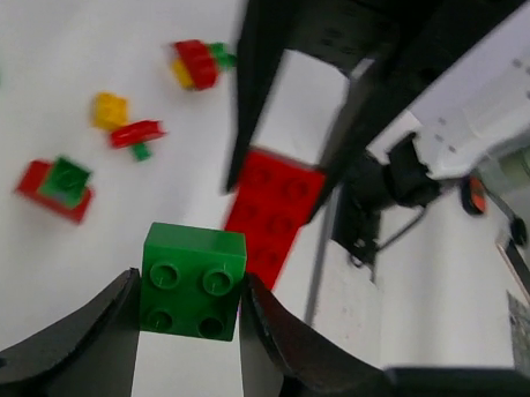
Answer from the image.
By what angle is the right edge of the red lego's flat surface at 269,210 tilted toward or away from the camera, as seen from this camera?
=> Away from the camera by 3 deg
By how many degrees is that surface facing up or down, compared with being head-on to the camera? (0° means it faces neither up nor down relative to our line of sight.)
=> Down by 15 deg
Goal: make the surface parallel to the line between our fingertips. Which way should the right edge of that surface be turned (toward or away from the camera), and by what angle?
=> Turn it away from the camera by 4 deg
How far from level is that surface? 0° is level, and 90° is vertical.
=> 54 deg
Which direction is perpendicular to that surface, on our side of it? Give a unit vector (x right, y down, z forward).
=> [0.05, 0.24, -0.97]
